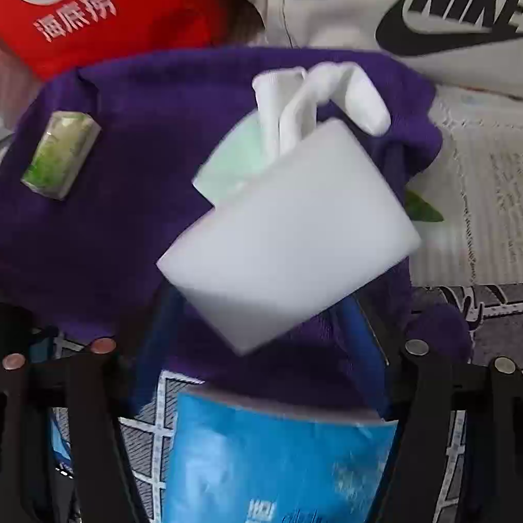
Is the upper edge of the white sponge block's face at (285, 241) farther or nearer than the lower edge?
nearer
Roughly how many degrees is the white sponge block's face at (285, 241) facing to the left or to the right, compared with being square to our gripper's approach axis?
to the left by 8 deg
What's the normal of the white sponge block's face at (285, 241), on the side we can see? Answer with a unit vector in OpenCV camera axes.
[-0.12, 0.25, -0.96]
